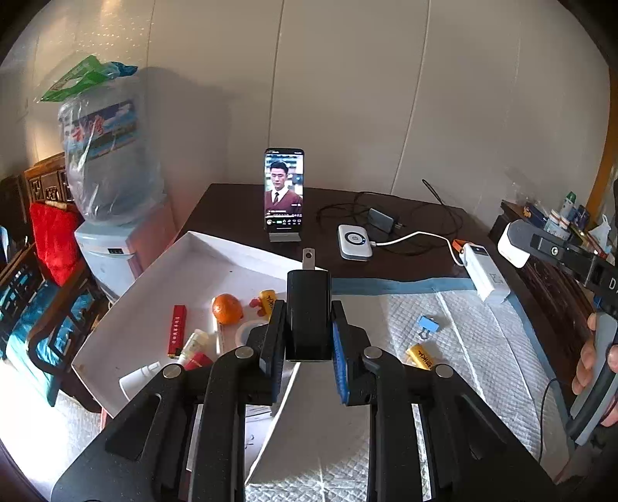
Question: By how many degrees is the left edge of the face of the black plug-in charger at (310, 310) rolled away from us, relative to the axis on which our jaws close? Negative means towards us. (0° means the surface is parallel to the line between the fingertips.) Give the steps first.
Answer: Normal (right, down, forward): [0.07, -0.41, -0.91]
Line between the fingertips: [1.00, 0.01, 0.03]
Result: -3

